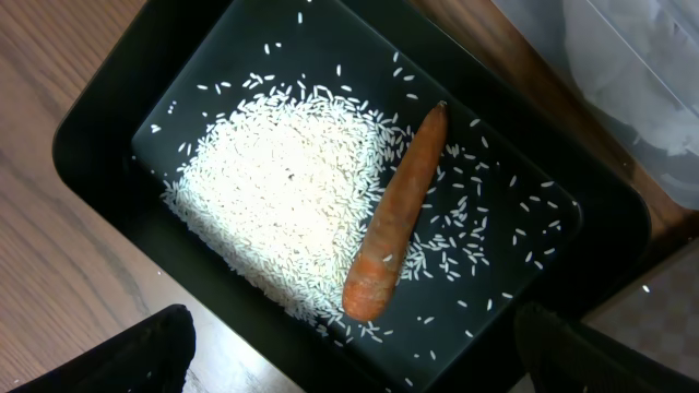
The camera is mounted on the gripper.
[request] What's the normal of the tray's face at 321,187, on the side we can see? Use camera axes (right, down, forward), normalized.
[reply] (-0.09, 0.07, -0.99)
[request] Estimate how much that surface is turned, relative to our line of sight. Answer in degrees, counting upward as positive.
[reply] -3
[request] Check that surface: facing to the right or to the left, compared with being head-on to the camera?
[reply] Left
